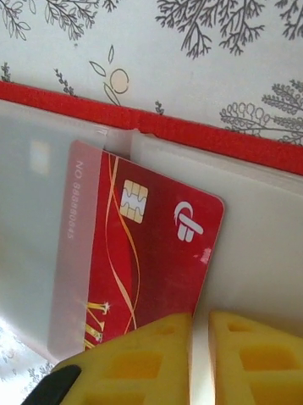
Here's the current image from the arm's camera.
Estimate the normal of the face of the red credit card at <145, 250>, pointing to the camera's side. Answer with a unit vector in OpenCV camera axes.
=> x=-0.58, y=0.18, z=-0.80
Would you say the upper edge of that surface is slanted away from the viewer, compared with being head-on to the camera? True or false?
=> false
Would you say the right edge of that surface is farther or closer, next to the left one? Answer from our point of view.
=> closer
